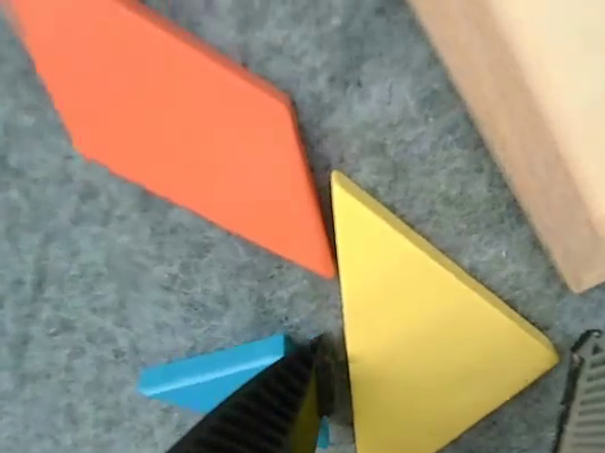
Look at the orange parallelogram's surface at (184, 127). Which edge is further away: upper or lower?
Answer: The lower edge
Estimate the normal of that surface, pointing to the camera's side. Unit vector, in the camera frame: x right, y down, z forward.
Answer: [-0.02, 0.44, -0.90]
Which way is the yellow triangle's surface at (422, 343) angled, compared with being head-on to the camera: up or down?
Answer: Down
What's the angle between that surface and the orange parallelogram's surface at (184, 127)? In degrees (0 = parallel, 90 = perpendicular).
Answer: 1°
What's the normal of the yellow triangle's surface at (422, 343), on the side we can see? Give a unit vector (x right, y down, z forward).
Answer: [-0.03, 0.46, -0.89]
